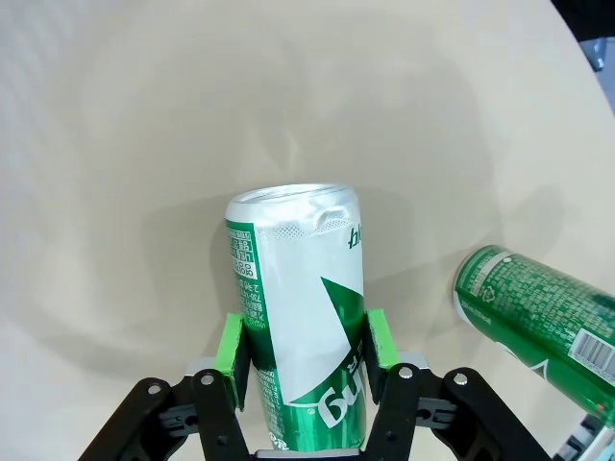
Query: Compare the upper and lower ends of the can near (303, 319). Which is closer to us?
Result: the upper end
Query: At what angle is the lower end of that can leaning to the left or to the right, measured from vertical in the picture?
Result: 6 degrees to the right
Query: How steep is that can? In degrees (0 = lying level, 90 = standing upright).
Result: 5 degrees
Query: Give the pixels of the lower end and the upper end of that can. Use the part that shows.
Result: (318, 452) and (289, 185)
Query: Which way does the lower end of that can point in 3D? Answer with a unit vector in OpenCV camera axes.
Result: (0.09, 0.98, 0.16)
